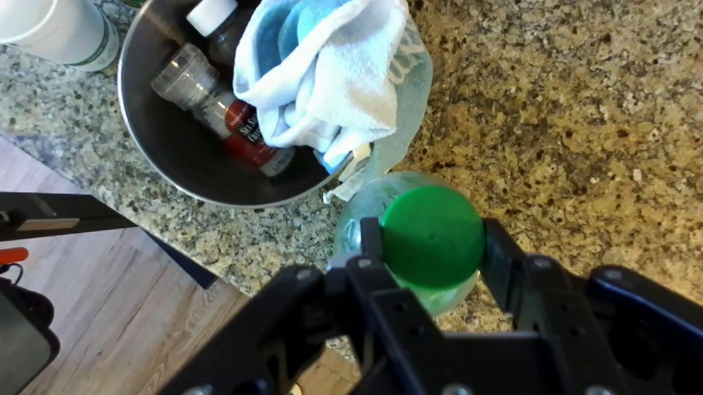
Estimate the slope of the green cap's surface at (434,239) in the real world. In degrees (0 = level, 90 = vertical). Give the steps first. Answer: Normal (right, down, forward): x=0.05, y=-0.28, z=-0.96
Up: x=0.00, y=-0.03, z=-1.00
Result: 14 degrees
